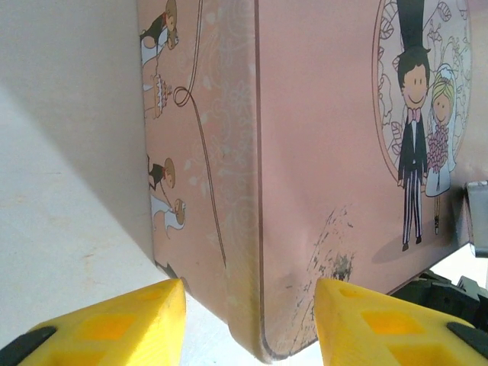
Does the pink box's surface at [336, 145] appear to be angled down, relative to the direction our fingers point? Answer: no
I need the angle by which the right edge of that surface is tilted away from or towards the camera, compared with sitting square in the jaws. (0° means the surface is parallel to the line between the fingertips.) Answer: 39 degrees away
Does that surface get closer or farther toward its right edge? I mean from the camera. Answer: farther
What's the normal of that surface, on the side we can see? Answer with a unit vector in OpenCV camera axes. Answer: [0.62, 0.07, -0.78]
